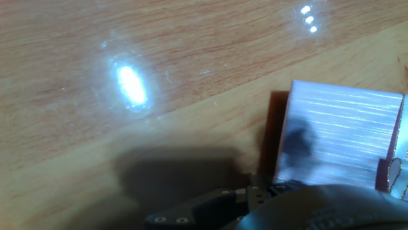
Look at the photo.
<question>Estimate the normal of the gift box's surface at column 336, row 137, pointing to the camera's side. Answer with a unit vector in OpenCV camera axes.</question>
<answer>(-0.31, -0.04, -0.95)</answer>
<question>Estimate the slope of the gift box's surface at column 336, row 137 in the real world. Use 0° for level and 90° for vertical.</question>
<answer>32 degrees.</answer>
